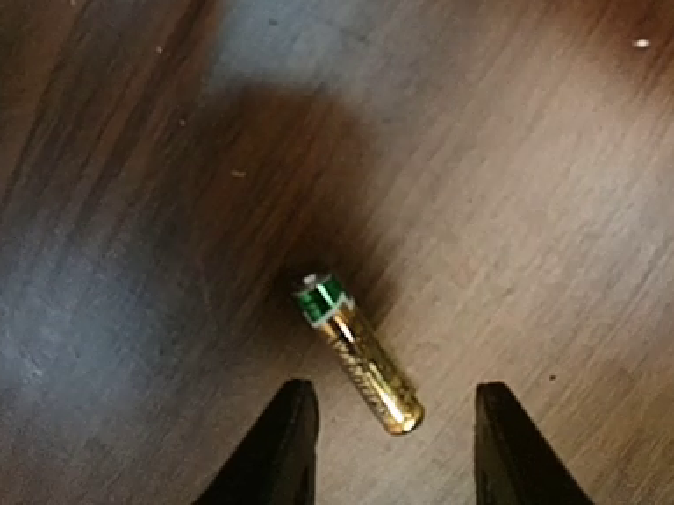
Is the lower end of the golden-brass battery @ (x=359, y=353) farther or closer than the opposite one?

farther

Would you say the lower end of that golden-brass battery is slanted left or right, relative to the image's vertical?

right

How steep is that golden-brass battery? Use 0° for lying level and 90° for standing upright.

2°

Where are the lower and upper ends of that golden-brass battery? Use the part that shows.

(x=416, y=427) and (x=305, y=277)

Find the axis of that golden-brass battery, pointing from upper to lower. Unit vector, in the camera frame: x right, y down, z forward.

[0.52, 0.80, 0.31]

